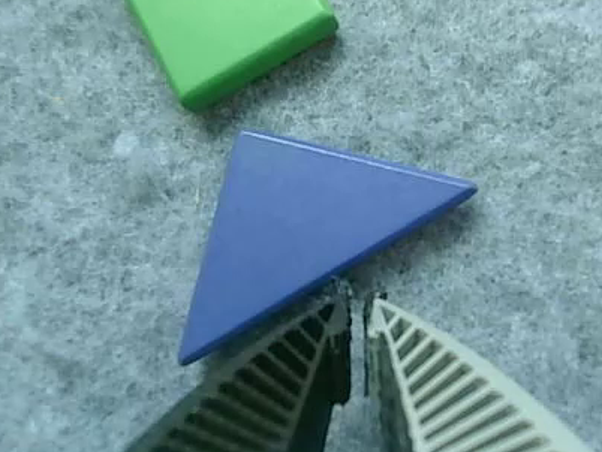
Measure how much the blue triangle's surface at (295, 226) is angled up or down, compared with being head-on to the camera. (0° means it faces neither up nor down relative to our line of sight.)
5 deg up.
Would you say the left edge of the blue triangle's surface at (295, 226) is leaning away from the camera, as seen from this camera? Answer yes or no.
Yes.
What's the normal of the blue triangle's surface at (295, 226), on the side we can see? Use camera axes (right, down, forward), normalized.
(-0.22, -0.08, -0.97)
